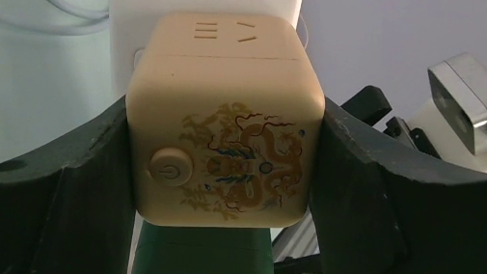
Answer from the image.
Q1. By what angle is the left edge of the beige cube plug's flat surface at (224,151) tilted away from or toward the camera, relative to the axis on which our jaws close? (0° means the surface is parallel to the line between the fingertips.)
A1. Toward by 1°.

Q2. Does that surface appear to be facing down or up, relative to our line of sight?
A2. Down.

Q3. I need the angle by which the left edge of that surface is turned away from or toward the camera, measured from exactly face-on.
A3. 0°.

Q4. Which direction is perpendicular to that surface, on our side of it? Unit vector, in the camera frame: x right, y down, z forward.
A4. (0.05, 0.51, -0.86)

